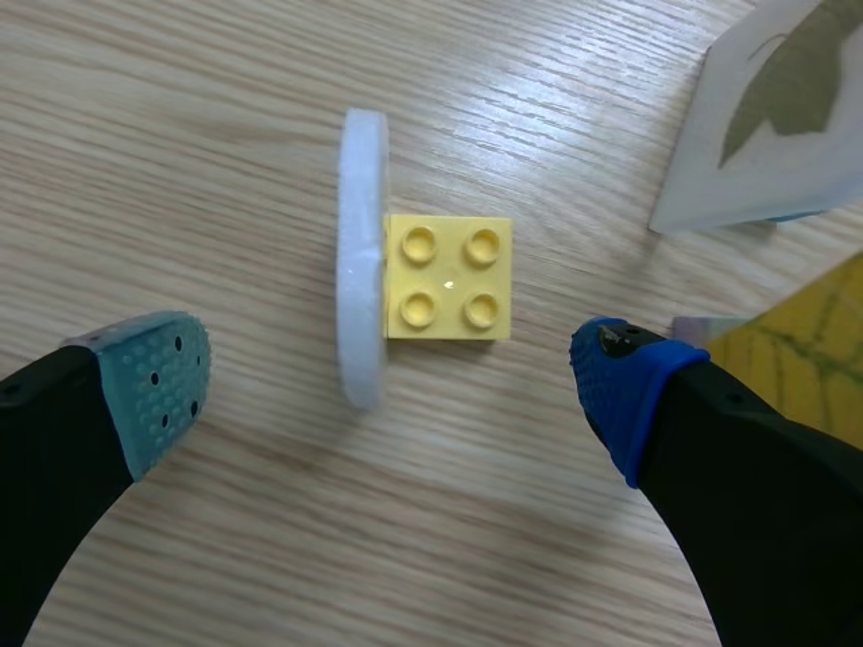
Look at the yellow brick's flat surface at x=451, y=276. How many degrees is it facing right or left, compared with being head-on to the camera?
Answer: right by 5°
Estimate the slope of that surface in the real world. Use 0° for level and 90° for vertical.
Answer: 2°
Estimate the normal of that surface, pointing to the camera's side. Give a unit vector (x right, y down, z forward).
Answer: [0.04, 0.03, -1.00]
